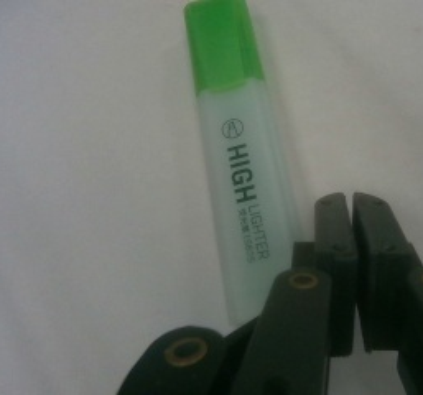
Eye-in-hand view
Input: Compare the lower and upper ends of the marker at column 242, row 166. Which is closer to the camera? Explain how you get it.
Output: Ends: upper column 215, row 0; lower column 267, row 317
Axis, lower to upper (right, down, forward): (-0.14, -0.97, 0.20)
Result: The lower end
